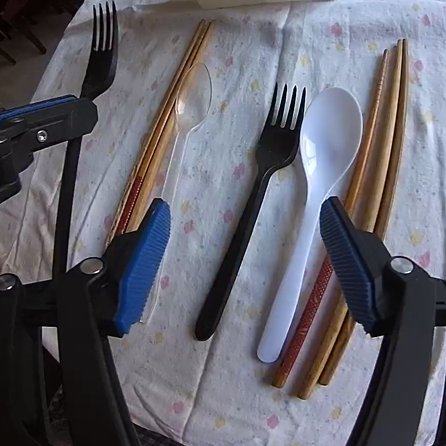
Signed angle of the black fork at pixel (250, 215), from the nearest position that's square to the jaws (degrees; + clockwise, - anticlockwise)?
25
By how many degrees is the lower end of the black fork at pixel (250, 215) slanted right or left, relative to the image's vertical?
Left by 21°.
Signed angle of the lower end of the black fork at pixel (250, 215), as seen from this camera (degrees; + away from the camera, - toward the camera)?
-4
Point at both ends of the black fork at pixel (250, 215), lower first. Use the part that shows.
(199, 340) and (297, 86)
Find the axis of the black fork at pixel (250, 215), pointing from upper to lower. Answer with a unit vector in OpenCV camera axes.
x=-0.37, y=0.93, z=0.00
